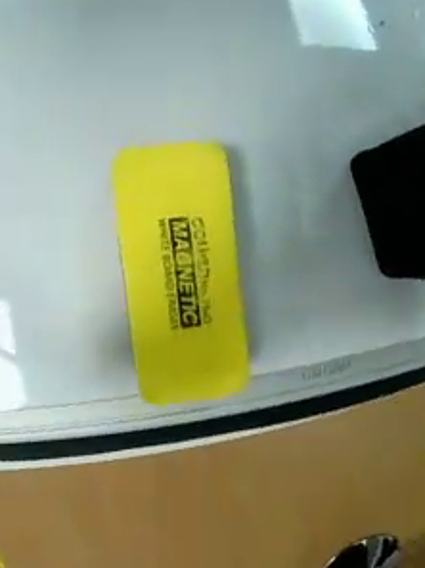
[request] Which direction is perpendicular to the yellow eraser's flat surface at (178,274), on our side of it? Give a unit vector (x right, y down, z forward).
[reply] (0.15, 0.03, -0.99)
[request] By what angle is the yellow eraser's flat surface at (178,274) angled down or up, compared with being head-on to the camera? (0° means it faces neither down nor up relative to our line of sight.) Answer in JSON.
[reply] {"direction": "none", "degrees": 0}
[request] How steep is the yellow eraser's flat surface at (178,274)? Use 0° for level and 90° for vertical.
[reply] 2 degrees
